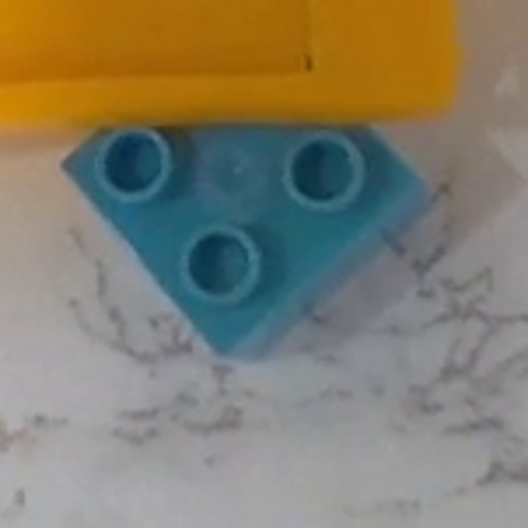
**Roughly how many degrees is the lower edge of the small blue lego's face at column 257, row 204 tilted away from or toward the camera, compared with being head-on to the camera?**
6 degrees away.

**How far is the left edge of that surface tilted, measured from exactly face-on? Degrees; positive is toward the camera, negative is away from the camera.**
-8

